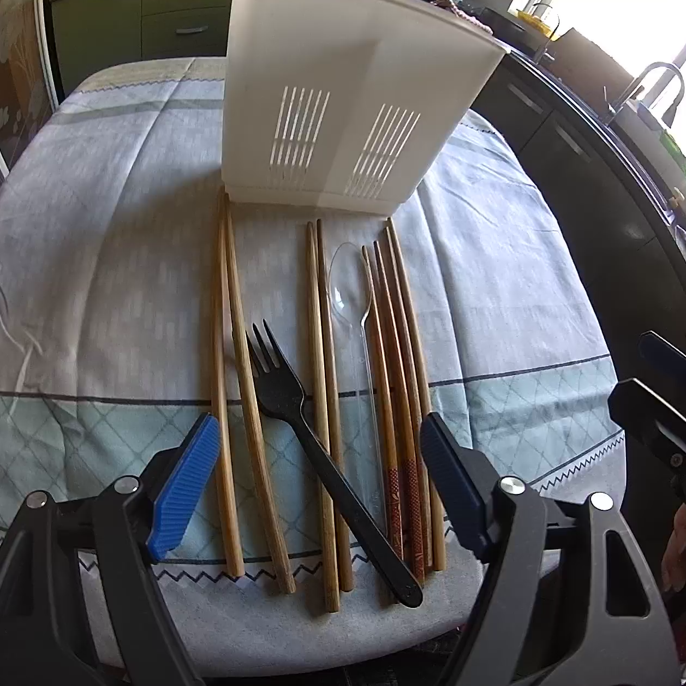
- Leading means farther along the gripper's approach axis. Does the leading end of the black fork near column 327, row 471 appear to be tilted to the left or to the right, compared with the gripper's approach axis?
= to the left
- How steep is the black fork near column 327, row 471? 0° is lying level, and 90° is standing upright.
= 14°
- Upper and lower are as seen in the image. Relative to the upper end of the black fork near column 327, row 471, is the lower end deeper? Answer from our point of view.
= no
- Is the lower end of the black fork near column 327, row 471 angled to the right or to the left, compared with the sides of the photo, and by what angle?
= to the right by 31°
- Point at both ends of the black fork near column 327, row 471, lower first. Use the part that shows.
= column 416, row 607 and column 246, row 327
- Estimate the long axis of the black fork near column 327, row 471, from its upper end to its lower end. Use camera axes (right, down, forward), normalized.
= [0.53, 0.75, -0.41]
